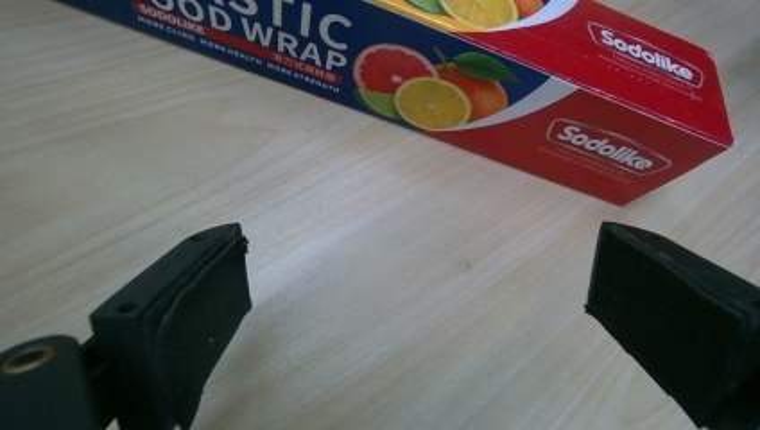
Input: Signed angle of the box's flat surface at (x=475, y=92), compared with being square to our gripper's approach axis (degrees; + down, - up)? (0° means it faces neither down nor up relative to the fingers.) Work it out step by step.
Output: Normal (right, down, forward): x=-0.23, y=0.83, z=-0.51
Fingers: x=0.00, y=-0.30, z=0.95
Result: 41
